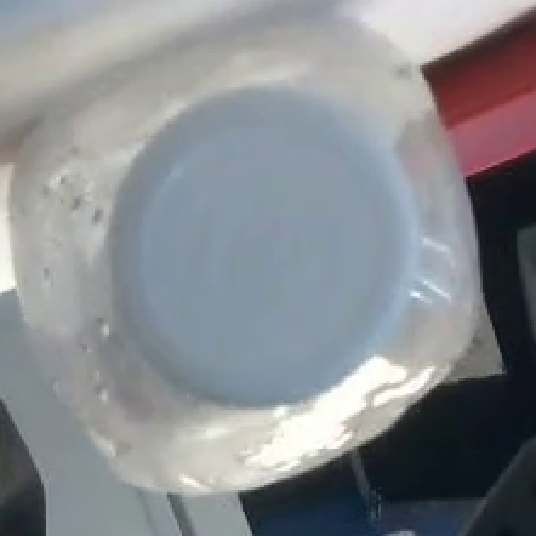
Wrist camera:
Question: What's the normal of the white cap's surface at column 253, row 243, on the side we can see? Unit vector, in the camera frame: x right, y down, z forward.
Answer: (0.07, 0.07, -0.99)

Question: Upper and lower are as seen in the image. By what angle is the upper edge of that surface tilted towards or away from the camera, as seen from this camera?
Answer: 3° towards

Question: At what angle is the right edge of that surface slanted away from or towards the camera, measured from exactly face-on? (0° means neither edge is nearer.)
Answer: 4° away

